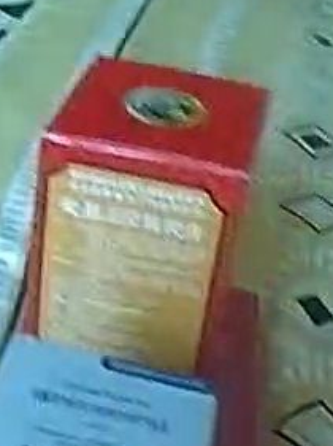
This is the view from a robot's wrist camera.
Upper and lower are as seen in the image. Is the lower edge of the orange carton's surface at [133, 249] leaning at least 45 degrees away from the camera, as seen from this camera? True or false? false
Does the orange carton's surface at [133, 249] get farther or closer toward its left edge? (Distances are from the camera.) farther
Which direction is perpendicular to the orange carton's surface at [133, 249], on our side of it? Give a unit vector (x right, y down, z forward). x=-0.16, y=0.49, z=-0.86
